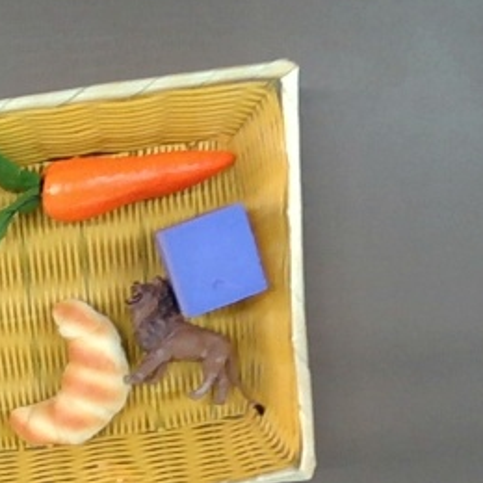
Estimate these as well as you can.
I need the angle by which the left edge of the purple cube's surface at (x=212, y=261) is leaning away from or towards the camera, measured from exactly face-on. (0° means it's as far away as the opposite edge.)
towards by 3°
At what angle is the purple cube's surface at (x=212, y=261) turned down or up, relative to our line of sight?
0°
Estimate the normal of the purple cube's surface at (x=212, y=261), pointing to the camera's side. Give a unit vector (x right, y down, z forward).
x=0.08, y=-0.03, z=-1.00
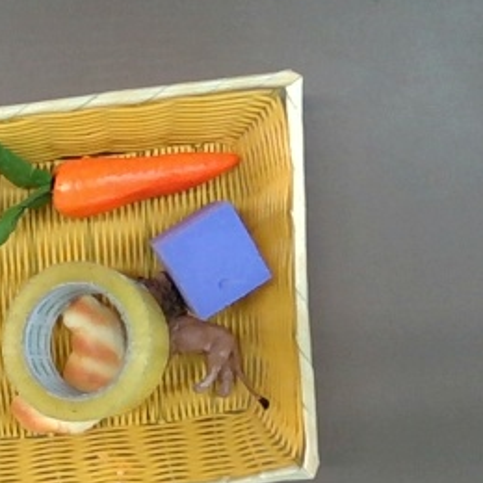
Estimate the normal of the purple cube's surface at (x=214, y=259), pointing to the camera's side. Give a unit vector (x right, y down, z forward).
x=0.08, y=0.01, z=-1.00
